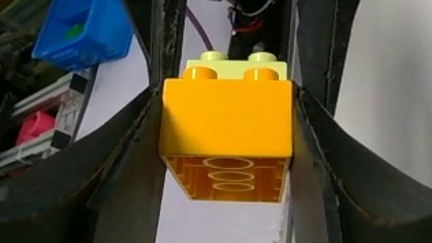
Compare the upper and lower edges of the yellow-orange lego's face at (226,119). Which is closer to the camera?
Lower.
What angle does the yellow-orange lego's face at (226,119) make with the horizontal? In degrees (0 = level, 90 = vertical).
45°.
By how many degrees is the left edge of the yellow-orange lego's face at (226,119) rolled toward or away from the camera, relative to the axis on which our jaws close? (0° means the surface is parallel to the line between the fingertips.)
Away by 2°.
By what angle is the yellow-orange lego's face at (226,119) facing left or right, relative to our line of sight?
Left by 5°.
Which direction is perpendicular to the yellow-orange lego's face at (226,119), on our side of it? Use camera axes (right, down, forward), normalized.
x=-0.10, y=-0.18, z=-0.98
